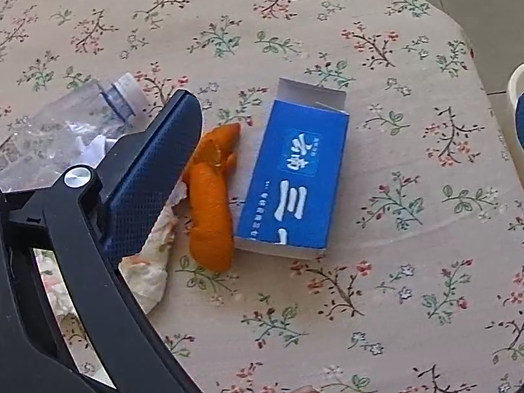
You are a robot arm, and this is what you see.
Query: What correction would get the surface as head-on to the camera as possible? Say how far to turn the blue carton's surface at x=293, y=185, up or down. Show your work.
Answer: Normal (right, down, forward): (-0.12, -0.30, -0.95)
Result: turn it down by 19 deg
